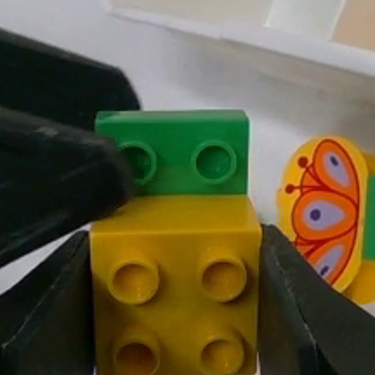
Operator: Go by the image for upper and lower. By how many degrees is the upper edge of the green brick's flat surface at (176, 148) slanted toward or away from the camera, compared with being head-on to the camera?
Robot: toward the camera by 10°
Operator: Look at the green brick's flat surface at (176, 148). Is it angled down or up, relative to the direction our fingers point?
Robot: up
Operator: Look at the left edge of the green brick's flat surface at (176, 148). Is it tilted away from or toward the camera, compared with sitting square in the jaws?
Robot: toward the camera
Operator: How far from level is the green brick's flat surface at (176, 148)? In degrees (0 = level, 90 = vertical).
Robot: 56°
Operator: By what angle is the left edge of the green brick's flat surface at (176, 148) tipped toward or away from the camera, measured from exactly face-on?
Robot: toward the camera by 6°
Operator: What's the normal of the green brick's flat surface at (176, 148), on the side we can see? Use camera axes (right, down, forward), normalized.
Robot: x=0.12, y=0.23, z=-0.97
